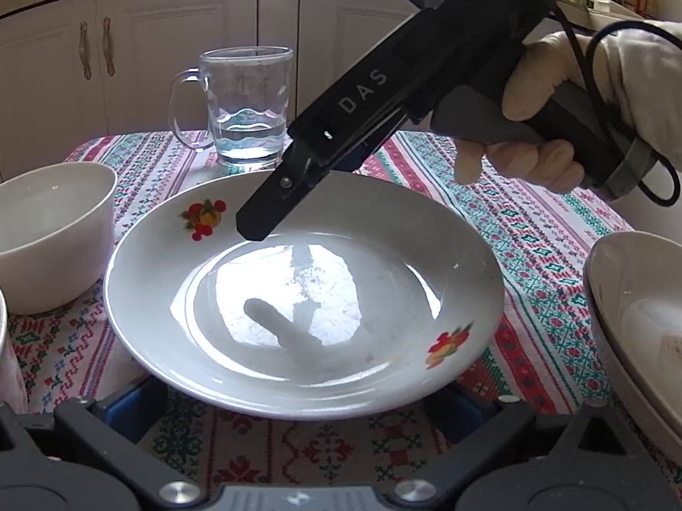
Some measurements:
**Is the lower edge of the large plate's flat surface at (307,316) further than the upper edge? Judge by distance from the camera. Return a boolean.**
False

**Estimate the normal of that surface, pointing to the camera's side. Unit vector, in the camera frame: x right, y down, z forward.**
[0.04, -0.81, -0.59]

